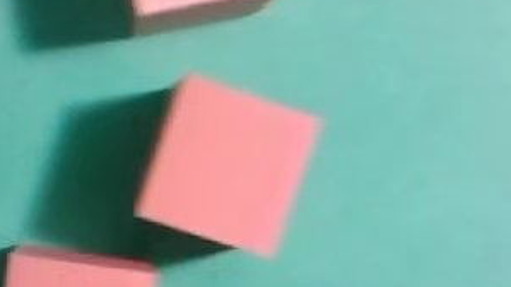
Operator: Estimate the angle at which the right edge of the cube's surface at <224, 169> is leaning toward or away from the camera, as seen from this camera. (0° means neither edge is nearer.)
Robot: 7° away.
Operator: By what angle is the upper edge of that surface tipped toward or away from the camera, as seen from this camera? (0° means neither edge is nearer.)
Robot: 2° toward.
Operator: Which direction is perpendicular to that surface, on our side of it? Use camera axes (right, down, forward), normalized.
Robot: [0.17, 0.01, -0.99]
